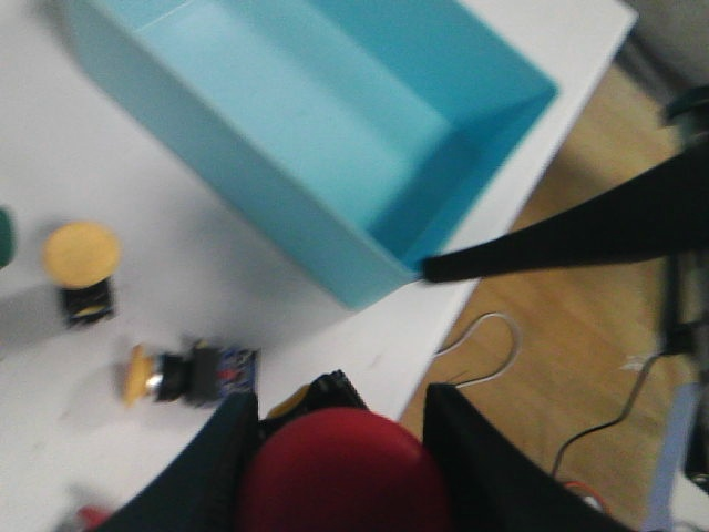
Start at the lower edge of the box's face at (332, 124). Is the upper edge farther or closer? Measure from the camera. farther
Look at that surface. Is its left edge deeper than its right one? nope
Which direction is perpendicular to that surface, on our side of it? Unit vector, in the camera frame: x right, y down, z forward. [0.31, -0.31, -0.90]
